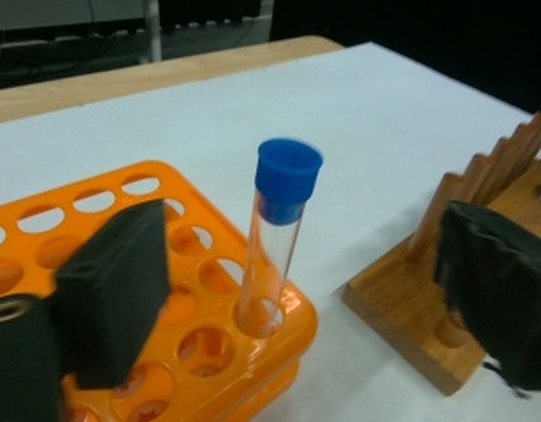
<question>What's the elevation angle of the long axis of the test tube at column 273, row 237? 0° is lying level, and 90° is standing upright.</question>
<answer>88 deg</answer>
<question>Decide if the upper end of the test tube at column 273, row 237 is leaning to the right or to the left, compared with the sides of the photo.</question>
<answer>right</answer>
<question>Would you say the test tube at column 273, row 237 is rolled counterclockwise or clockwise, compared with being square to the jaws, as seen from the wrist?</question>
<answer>CW</answer>
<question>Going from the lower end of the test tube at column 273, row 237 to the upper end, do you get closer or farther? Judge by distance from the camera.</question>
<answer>closer</answer>
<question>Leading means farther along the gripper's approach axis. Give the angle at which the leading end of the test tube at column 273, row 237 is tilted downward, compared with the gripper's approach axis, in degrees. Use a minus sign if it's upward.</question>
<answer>67</answer>
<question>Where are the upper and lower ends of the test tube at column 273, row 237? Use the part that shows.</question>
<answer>column 293, row 140 and column 252, row 336</answer>
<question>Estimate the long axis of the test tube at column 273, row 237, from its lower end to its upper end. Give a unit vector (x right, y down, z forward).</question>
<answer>(0.14, -0.76, -0.64)</answer>
